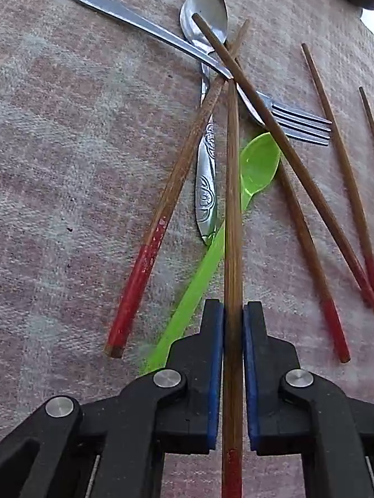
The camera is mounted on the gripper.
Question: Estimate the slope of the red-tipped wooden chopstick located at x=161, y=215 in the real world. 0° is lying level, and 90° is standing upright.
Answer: 1 degree

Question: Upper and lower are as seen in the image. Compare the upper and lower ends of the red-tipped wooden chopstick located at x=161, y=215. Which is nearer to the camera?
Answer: the lower end

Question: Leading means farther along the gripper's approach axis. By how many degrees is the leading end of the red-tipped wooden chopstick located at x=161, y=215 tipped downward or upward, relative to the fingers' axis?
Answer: upward by 49 degrees

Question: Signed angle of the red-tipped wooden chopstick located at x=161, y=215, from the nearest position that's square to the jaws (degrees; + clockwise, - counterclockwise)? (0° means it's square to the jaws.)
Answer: 19

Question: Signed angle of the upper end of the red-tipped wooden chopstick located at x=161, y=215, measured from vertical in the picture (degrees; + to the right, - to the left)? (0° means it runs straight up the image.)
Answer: 21

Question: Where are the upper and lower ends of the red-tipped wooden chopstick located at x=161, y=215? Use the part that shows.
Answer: x=220, y=76 and x=111, y=357

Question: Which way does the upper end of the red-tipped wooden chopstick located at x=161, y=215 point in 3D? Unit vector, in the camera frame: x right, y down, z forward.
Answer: x=0.30, y=-0.90, z=0.32

